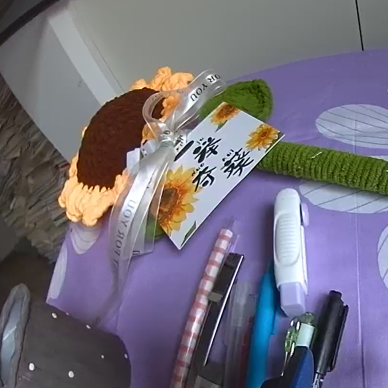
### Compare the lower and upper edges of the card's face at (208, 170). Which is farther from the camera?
Upper

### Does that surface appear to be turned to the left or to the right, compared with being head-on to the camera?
Left

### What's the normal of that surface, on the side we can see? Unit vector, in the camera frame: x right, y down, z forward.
(-0.55, -0.48, -0.68)

